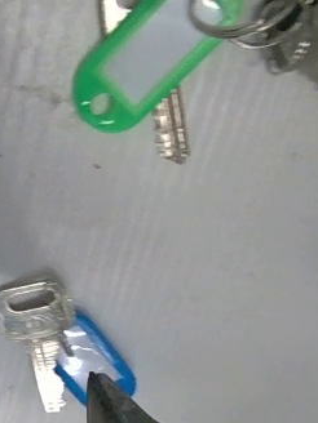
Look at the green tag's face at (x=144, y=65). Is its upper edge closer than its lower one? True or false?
True.
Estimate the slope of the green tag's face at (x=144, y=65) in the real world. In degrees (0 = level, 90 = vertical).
5°.
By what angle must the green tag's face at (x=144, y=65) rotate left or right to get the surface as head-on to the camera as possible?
Turn it 23° left.
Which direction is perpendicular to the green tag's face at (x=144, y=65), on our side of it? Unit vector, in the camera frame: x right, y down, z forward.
(0.40, 0.41, -0.82)
